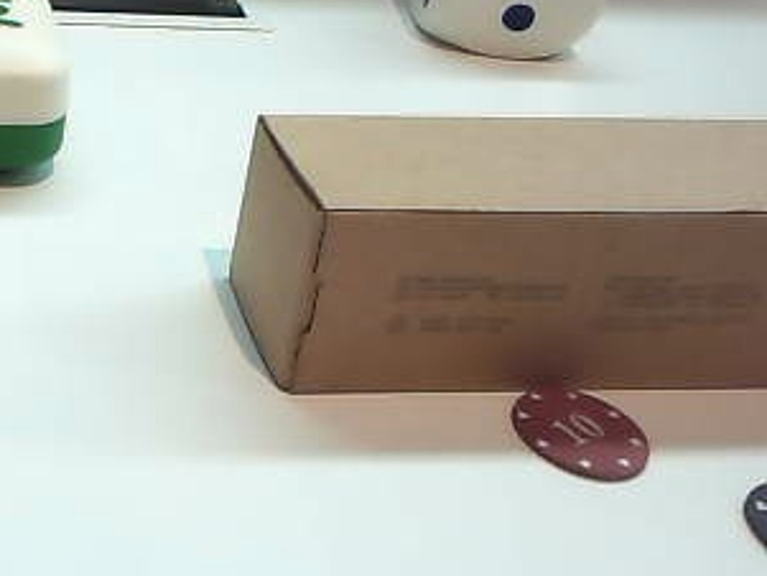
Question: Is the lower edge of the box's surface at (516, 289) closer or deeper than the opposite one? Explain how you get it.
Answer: Normal (right, down, forward): x=0.36, y=0.54, z=-0.76
Result: Deeper

